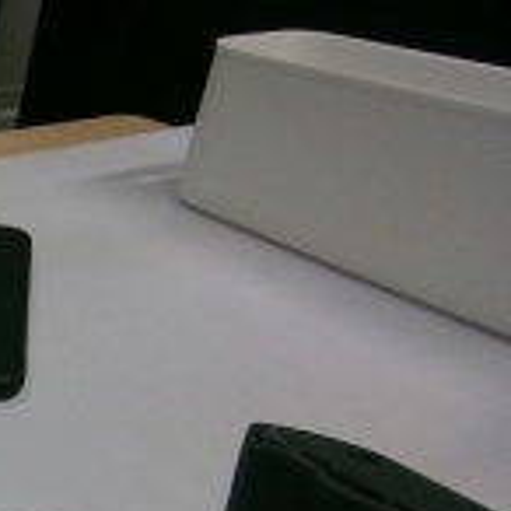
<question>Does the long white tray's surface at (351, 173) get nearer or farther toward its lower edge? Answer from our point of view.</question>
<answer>Farther.</answer>
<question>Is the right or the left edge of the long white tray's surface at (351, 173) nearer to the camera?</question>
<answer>Right.</answer>
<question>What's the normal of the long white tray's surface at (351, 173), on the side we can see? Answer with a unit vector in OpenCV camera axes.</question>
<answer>[-0.54, 0.19, -0.82]</answer>
